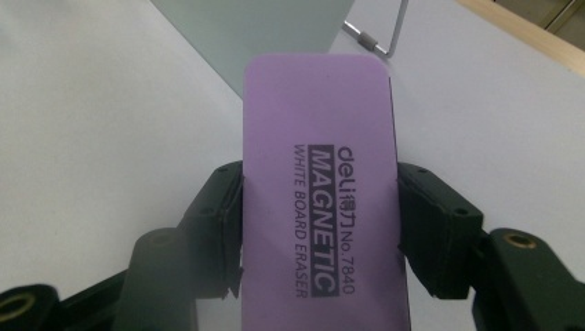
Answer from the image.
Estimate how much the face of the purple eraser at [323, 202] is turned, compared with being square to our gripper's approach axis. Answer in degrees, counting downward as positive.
-29

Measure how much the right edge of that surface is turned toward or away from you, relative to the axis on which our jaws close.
0°

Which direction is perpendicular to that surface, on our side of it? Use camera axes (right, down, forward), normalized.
(0.01, -0.18, -0.98)

